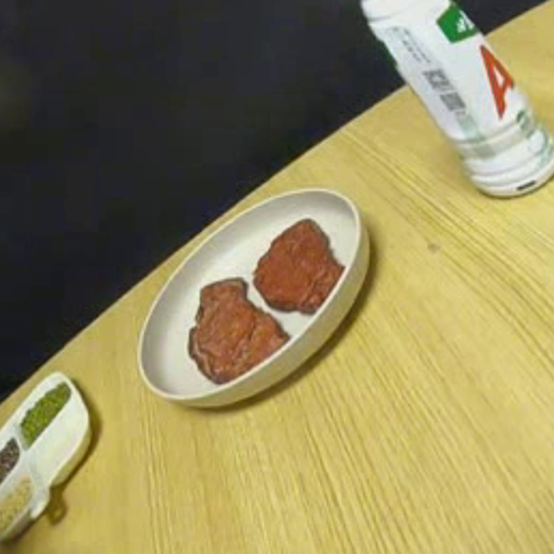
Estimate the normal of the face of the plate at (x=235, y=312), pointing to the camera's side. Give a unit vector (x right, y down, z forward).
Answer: (-0.61, -0.60, -0.52)
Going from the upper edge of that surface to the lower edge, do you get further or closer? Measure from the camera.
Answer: closer
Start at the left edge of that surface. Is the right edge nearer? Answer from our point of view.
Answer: yep
